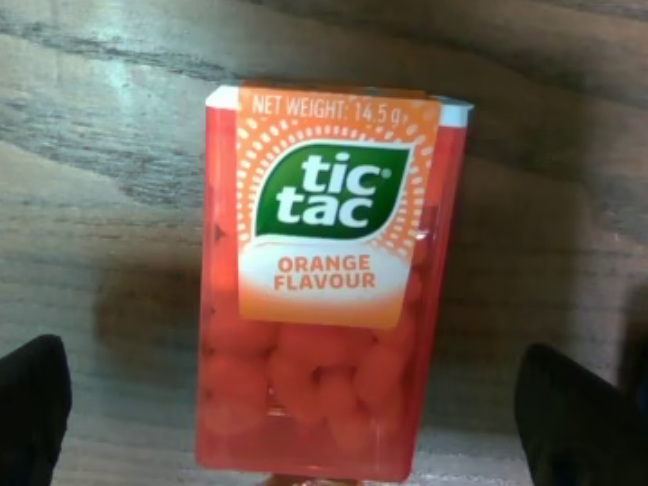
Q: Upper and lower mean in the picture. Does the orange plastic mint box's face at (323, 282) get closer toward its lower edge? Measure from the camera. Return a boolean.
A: false
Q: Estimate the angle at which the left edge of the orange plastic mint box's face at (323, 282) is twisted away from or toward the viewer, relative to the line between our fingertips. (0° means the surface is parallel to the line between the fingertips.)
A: 3 degrees toward
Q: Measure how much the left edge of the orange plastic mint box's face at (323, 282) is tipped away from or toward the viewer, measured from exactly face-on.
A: 3 degrees toward
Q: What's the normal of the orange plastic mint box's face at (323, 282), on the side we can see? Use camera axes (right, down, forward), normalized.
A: (0.05, 0.35, -0.94)
